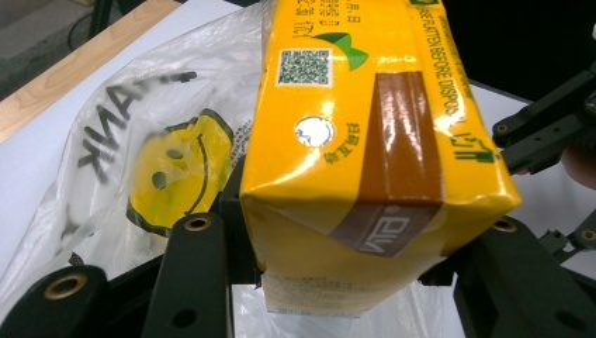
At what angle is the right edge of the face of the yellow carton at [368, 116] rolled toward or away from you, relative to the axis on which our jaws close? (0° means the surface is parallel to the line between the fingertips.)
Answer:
1° away from me
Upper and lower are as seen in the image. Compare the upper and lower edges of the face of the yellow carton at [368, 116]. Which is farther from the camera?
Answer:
the upper edge
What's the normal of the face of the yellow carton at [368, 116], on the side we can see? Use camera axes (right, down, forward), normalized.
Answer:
(0.03, -0.48, -0.87)
